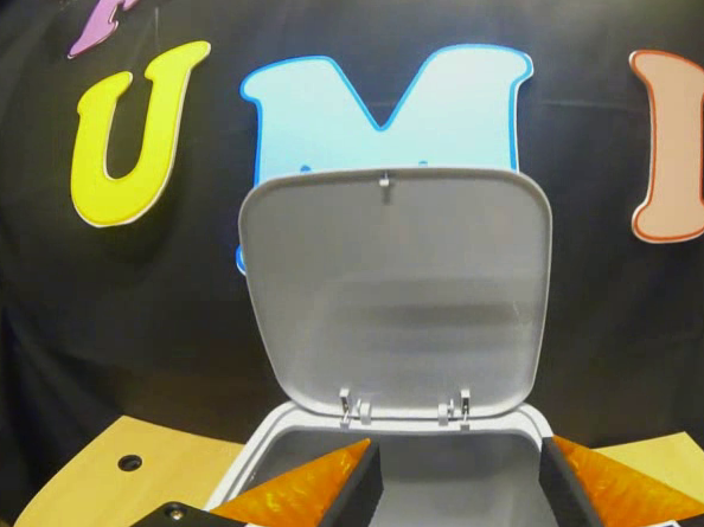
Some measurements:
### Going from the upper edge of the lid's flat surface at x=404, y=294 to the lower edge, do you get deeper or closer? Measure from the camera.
Deeper.

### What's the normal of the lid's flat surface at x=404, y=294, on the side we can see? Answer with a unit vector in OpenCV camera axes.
(-0.25, 0.32, -0.92)

